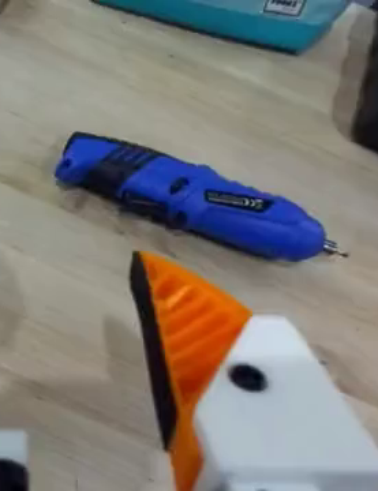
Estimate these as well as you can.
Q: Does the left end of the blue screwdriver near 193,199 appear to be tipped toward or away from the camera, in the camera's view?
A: toward the camera
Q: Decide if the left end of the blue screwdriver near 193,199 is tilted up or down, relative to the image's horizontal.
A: up
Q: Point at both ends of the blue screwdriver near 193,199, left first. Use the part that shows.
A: 63,152 and 347,255
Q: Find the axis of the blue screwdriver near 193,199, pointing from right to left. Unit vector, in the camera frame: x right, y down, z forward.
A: [-0.90, -0.36, -0.25]
